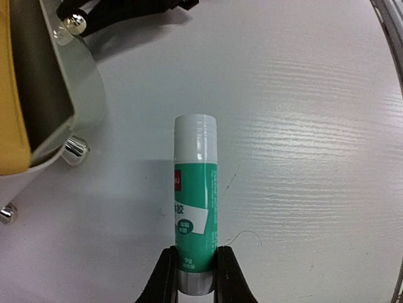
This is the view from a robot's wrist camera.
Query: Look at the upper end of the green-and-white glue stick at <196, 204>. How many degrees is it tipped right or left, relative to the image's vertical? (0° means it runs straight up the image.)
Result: Left by 1 degree.
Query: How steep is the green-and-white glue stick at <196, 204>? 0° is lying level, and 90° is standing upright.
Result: 2 degrees.
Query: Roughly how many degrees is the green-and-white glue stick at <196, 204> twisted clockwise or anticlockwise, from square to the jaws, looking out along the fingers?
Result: Anticlockwise by 1 degree.
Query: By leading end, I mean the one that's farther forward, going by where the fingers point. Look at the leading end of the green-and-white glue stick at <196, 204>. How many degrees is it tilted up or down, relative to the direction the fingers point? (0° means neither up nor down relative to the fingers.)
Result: Up by 58 degrees.
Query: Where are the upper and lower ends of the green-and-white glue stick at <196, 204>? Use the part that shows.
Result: <194, 114> and <197, 295>
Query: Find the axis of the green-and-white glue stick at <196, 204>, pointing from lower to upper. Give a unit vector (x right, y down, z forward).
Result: (-0.02, -1.00, 0.09)
